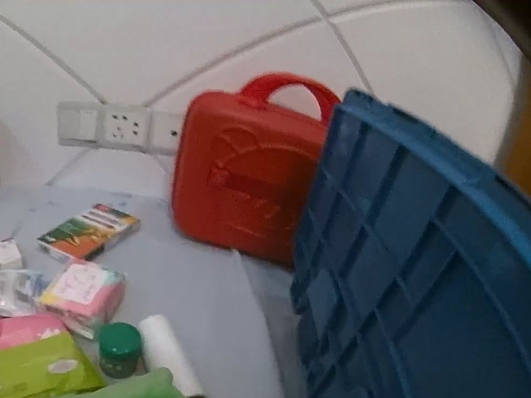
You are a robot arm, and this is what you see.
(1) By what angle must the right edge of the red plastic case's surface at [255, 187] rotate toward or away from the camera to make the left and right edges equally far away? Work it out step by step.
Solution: Normal (right, down, forward): (0.00, 0.40, -0.92)
Result: turn it 1° away from the camera
